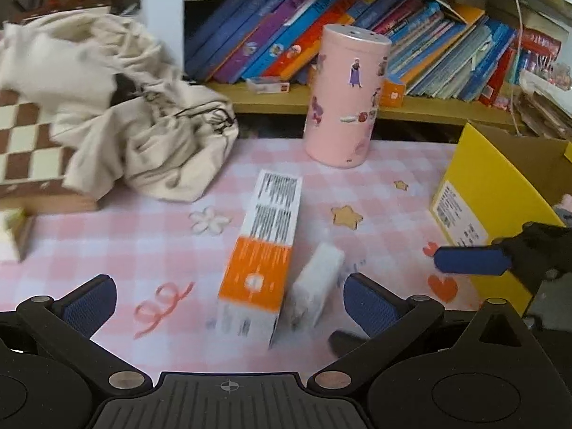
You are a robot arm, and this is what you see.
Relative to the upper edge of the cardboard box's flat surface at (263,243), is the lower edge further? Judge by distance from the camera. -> Nope
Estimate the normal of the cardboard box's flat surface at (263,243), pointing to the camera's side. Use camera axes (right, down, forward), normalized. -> x=0.17, y=-0.74, z=-0.65
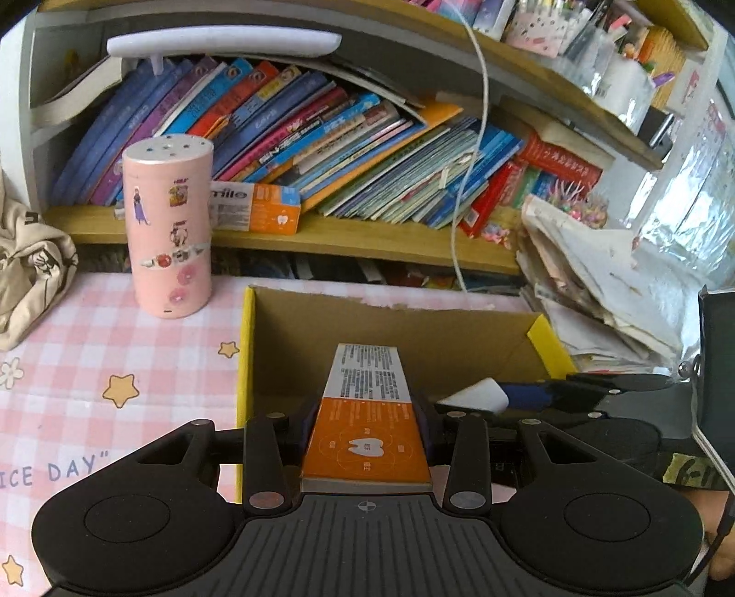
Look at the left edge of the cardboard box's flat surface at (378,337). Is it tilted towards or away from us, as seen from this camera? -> Towards
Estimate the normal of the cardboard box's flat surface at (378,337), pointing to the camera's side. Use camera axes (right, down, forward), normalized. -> x=0.19, y=0.64, z=-0.75
